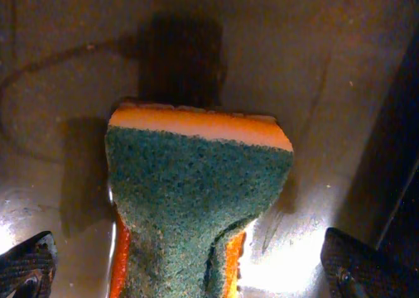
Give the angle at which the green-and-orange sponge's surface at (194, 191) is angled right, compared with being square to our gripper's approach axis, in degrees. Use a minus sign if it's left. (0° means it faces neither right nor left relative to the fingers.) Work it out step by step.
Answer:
Normal (right, down, forward): [0.07, 0.24, -0.97]
Fingers: [-0.06, -0.44, 0.90]
Result: 0
